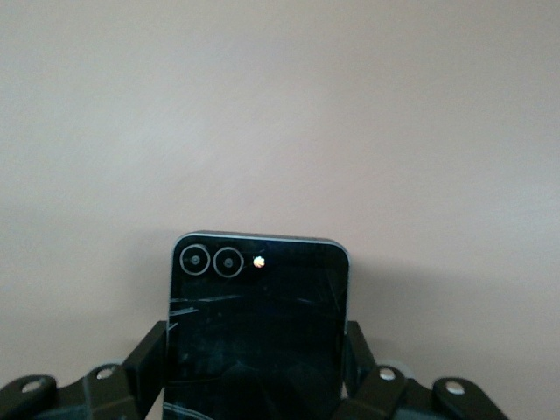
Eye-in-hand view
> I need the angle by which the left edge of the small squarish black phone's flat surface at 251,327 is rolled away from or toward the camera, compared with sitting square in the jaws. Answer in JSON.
{"direction": "toward", "degrees": 1}
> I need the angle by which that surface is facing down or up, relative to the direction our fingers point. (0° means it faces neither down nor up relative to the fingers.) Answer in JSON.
{"direction": "up", "degrees": 8}
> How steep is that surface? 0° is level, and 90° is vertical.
1 degree
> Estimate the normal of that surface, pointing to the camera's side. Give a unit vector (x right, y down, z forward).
(0.02, -0.02, -1.00)
